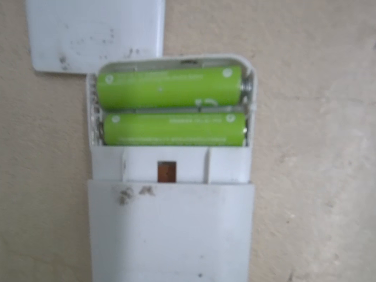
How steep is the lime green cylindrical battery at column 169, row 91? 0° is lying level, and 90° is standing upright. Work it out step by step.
Ends: left column 97, row 94; right column 243, row 88
Axis, right to left (right, down, forward): x=-1.00, y=0.00, z=0.05
Up: x=-0.09, y=-0.05, z=-0.99
Result: 2 degrees
